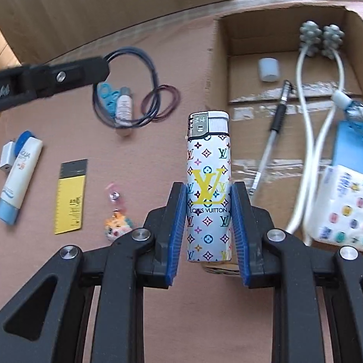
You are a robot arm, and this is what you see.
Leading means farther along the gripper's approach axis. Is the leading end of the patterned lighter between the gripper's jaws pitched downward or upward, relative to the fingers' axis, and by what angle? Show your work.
Ends: upper (206,111); lower (211,262)
Axis, lower to upper (right, down, forward): [-0.01, -0.99, 0.15]
Fingers: [0.10, -0.47, 0.88]
Result: 54 degrees upward.

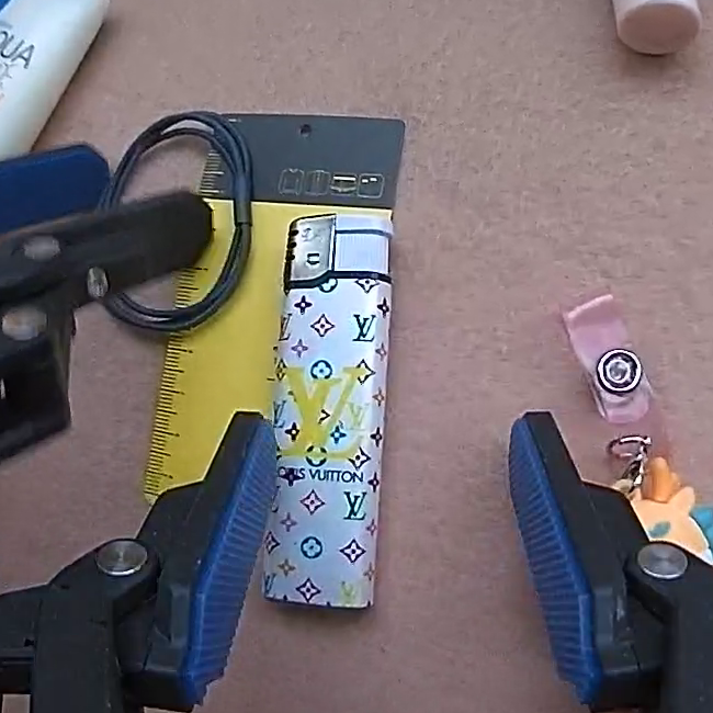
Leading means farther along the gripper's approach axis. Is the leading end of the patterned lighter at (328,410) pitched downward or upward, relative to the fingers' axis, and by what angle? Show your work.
Ends: upper (337,211); lower (323,607)
Axis, lower to upper (right, down, forward): [0.03, -0.99, 0.11]
Fingers: [0.04, -0.40, 0.92]
Result: 60 degrees upward.

